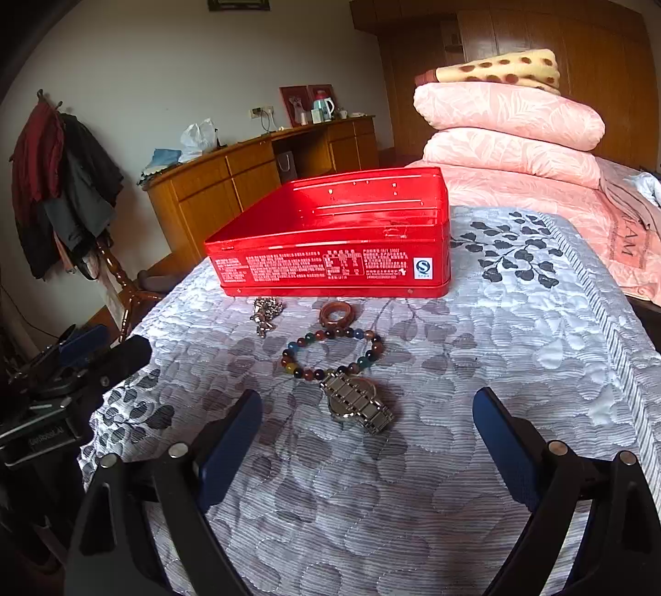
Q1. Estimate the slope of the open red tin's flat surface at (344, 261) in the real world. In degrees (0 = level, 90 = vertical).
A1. 89 degrees

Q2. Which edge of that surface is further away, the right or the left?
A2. Left

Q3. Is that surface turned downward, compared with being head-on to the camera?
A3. Yes

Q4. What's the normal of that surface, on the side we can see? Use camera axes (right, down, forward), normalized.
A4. x=-0.30, y=0.60, z=-0.74

